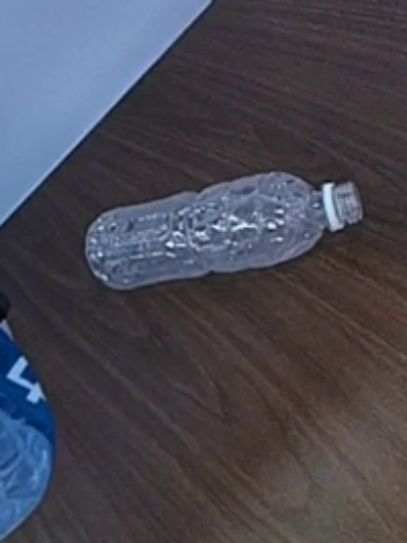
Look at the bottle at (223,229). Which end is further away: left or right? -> left
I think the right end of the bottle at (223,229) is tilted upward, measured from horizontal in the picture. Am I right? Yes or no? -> yes
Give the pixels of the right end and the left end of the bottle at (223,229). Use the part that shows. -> (360,201) and (86,256)
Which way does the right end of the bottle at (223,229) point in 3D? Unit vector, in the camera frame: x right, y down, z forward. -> [0.92, -0.16, -0.35]
